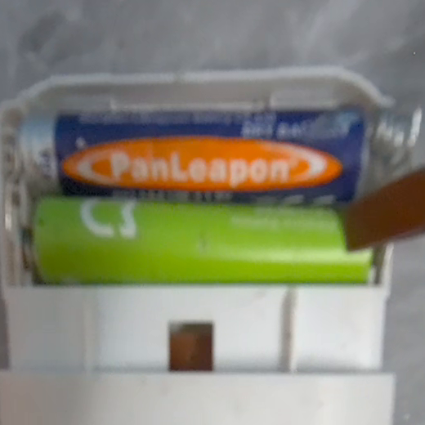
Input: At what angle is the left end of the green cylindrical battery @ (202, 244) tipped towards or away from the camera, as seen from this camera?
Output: 1° away from the camera
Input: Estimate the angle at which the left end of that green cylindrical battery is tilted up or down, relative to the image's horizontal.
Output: 1° up
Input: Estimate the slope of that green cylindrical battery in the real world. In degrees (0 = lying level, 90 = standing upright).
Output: 10°
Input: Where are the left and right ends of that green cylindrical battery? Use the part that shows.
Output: (31, 239) and (373, 248)
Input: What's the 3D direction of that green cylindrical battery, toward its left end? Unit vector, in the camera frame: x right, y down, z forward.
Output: (-1.00, -0.03, 0.00)
